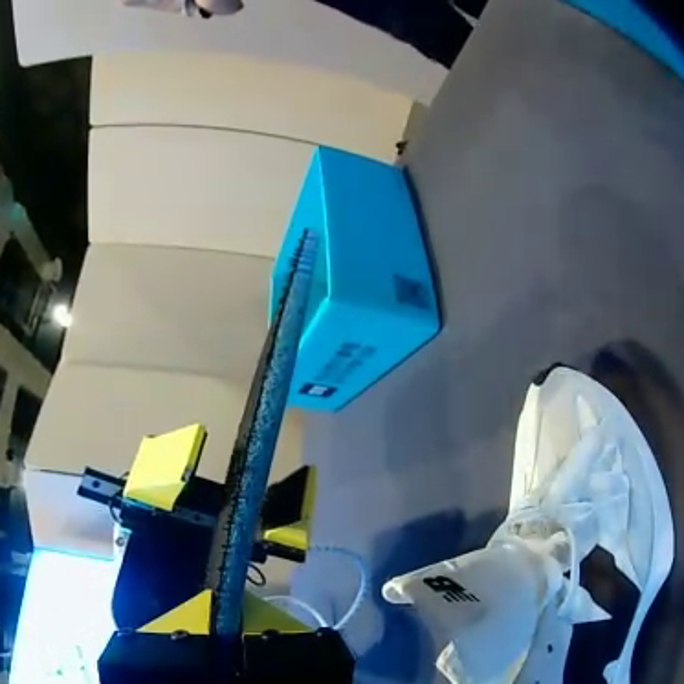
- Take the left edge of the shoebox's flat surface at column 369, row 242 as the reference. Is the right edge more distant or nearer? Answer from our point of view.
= More distant.
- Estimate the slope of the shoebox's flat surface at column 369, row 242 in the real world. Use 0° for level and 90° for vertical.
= 89°.
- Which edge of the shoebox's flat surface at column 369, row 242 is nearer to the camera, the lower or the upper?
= The lower edge.
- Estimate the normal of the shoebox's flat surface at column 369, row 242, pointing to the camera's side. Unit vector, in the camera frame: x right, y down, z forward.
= x=0.38, y=-0.43, z=-0.82
